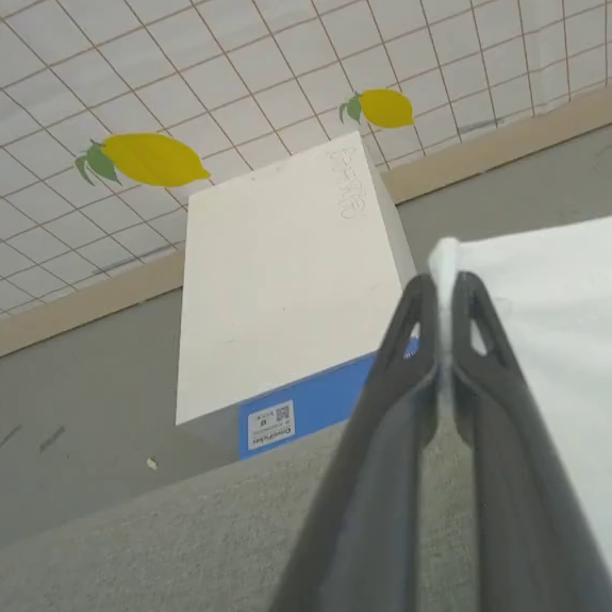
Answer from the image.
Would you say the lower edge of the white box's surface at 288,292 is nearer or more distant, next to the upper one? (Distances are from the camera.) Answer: nearer
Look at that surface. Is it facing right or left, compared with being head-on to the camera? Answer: left
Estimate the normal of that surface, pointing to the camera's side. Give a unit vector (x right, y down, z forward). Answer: x=-0.44, y=-0.48, z=-0.76
